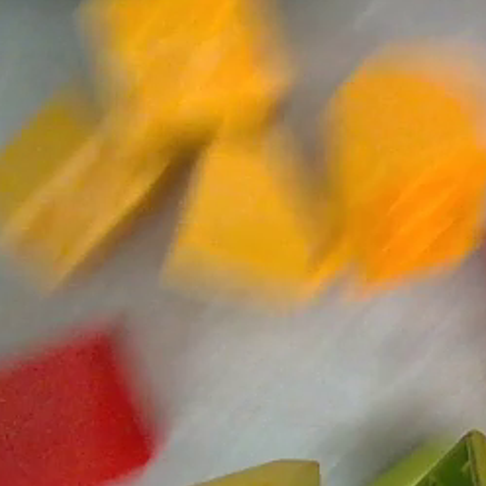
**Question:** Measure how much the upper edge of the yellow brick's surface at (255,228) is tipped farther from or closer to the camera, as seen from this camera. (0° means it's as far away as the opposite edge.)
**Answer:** 2 degrees farther from the camera.

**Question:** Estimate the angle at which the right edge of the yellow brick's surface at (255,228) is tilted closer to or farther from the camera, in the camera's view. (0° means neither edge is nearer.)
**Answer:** 1 degree farther from the camera.

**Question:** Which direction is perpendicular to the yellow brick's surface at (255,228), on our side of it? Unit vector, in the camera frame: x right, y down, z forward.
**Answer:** x=0.00, y=-0.02, z=-1.00

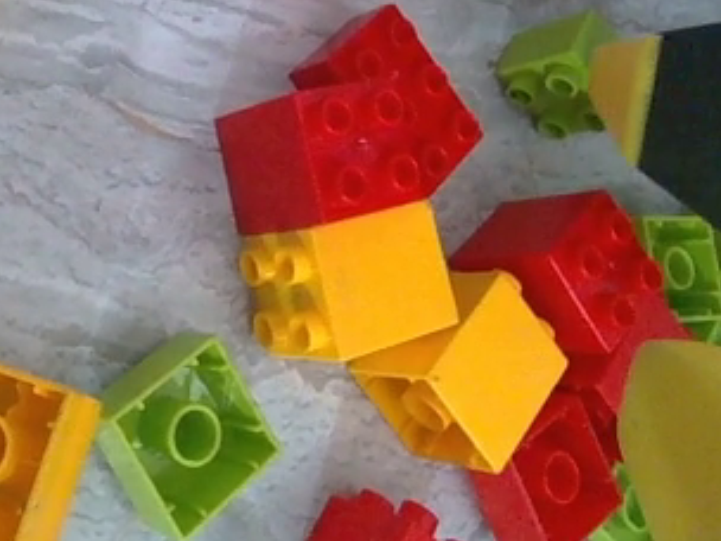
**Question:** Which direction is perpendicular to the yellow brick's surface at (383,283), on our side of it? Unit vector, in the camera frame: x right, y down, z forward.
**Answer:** x=0.59, y=-0.01, z=-0.81

